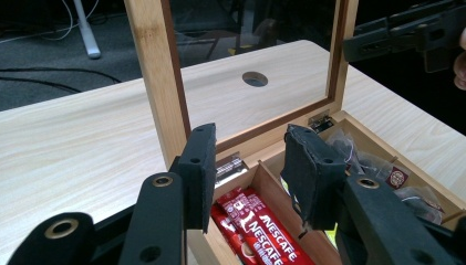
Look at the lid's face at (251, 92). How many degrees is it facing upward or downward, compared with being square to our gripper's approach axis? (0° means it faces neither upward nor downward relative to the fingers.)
down by 3 degrees
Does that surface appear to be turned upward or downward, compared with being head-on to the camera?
down
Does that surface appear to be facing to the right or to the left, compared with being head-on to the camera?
right
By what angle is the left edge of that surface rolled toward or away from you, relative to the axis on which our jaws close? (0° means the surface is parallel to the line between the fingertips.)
toward by 37 degrees
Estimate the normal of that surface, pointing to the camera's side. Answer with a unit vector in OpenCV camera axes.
(0.61, 0.28, -0.74)
